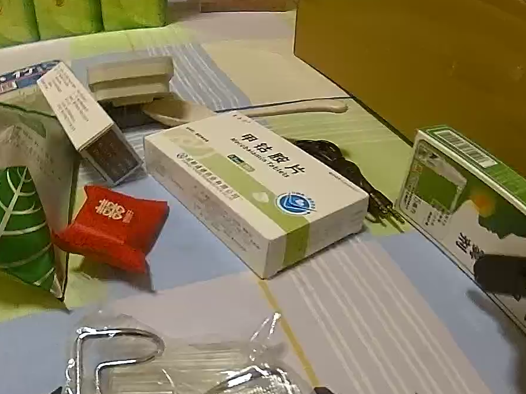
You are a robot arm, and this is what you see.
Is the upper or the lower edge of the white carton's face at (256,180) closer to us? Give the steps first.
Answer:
Normal (right, down, forward): x=0.09, y=-0.81, z=-0.57
Result: the lower edge
